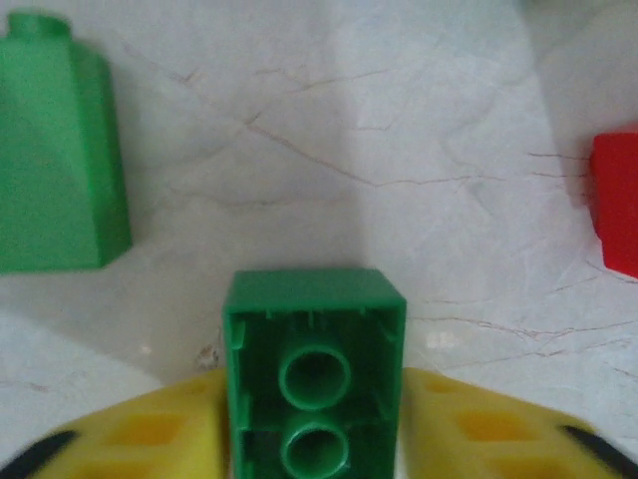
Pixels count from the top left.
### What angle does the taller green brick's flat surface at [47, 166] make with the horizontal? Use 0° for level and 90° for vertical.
2 deg

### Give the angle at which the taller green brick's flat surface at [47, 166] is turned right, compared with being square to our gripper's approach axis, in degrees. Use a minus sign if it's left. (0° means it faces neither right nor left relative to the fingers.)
6

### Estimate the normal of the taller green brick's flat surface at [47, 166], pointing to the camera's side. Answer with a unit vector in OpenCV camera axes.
x=0.12, y=0.19, z=-0.97

